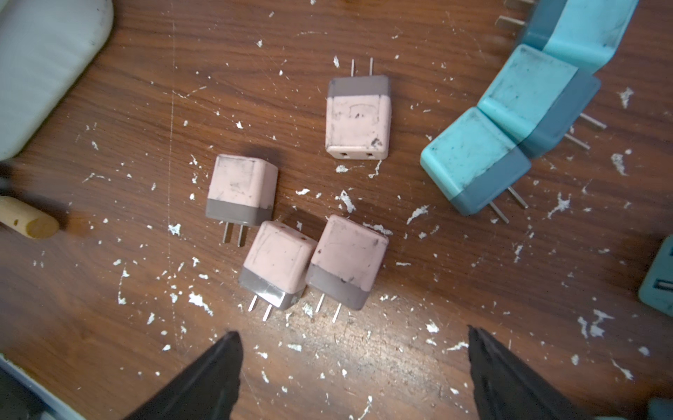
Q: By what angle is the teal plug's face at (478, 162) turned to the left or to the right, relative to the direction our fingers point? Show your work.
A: Normal (right, down, forward): [-0.27, -0.09, -0.96]
Fingers: [0.04, -0.44, 0.90]
Result: 16° left
